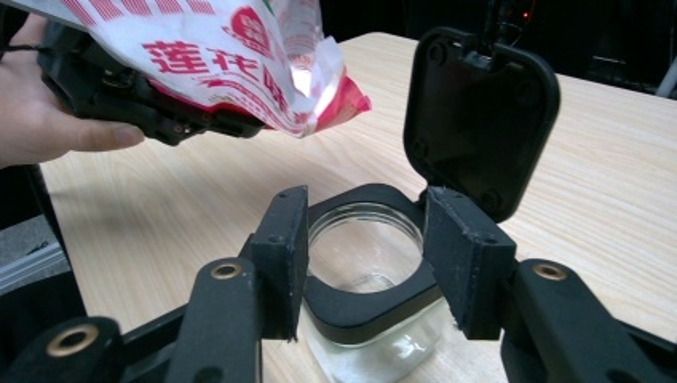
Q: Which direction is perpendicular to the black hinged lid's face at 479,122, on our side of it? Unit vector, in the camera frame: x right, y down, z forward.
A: (-0.90, 0.27, -0.34)
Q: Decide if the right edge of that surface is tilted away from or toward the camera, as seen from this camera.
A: toward
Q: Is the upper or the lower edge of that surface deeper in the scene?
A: lower
